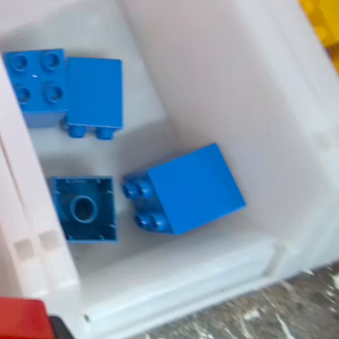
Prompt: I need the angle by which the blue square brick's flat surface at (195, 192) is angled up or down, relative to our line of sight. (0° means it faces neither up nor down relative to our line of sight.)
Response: Up by 4°.

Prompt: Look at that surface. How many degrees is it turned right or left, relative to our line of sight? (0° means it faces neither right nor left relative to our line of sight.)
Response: Right by 30°.

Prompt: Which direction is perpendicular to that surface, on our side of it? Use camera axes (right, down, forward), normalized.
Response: (0.45, -0.11, -0.89)

